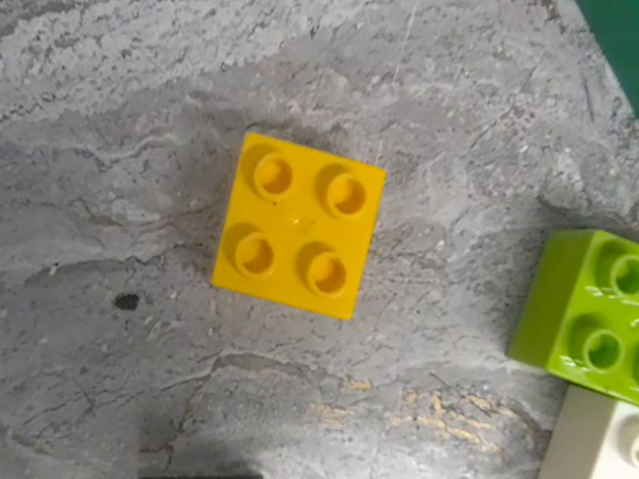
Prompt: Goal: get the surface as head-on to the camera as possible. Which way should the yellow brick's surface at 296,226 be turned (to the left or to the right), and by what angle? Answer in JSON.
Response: {"turn": "left", "degrees": 9}

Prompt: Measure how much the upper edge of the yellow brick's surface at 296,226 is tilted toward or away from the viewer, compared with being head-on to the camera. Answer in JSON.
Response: {"direction": "away", "degrees": 3}

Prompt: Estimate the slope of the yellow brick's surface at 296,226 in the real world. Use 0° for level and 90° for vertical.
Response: 1 degree

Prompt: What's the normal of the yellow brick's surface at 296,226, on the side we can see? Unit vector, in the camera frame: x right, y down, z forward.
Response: x=0.19, y=-0.03, z=-0.98

